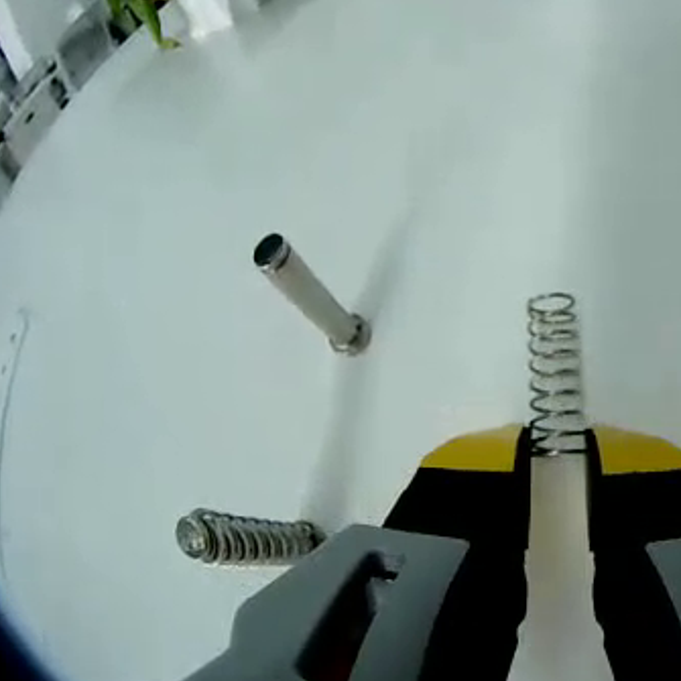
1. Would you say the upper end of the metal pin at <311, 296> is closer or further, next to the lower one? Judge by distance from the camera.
Closer
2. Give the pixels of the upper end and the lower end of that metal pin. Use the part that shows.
<260, 241> and <364, 348>
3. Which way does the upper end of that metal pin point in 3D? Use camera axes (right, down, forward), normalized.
x=-0.42, y=-0.36, z=-0.83
